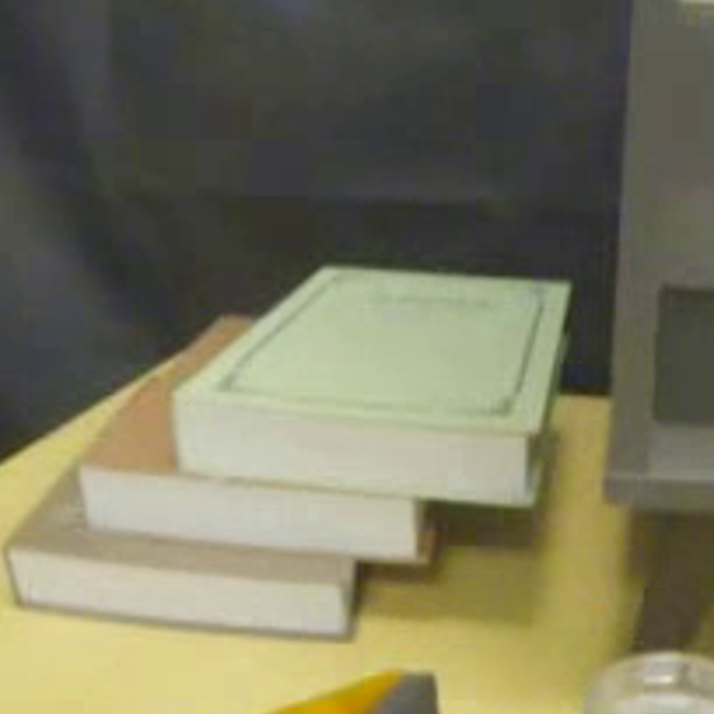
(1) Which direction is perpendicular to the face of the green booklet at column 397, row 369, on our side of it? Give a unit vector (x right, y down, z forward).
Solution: (0.00, -0.92, -0.38)
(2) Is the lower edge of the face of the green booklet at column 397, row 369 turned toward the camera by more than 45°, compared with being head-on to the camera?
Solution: yep
